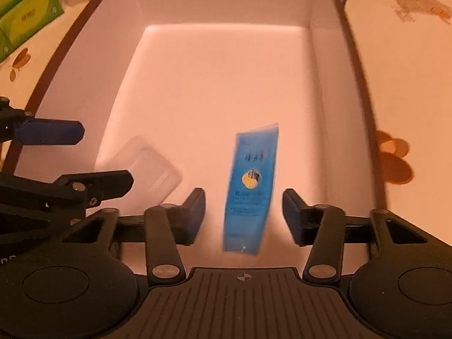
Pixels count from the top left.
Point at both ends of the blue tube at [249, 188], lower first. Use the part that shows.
[240, 253] and [258, 123]
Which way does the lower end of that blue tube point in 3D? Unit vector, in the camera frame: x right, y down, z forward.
x=-0.17, y=0.86, z=-0.48
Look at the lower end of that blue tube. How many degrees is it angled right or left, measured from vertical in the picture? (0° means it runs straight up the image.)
8 degrees left
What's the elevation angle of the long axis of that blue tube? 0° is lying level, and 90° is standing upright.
10 degrees
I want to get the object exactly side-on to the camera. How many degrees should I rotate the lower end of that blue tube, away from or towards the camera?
turn it 27 degrees away from the camera
